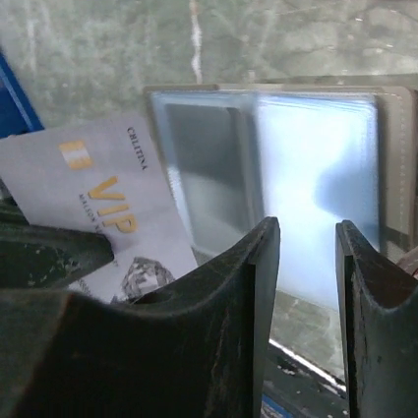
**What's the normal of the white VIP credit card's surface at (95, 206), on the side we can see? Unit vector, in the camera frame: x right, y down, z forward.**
x=0.23, y=0.36, z=-0.91

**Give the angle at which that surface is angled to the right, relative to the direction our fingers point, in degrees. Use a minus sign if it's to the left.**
32

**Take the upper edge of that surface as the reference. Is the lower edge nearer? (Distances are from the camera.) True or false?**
false

